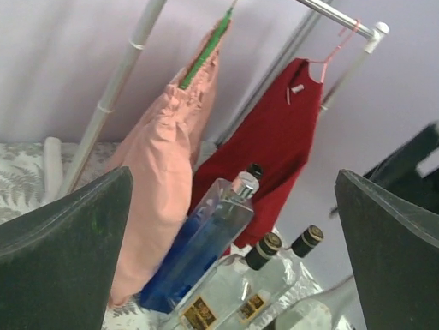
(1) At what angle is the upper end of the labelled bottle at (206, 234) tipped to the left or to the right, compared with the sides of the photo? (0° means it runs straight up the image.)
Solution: 37° right
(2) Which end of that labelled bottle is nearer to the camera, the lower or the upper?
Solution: upper
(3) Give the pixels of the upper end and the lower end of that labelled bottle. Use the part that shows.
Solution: (258, 166) and (148, 312)
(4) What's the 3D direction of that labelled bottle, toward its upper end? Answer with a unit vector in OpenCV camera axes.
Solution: [0.52, -0.74, -0.43]
